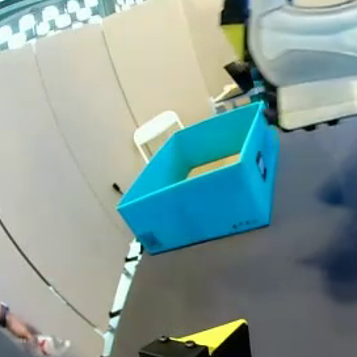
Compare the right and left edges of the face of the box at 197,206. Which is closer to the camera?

the right edge

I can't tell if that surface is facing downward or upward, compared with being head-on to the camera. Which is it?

downward

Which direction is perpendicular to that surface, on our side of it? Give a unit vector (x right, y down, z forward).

(-0.31, 0.54, -0.78)

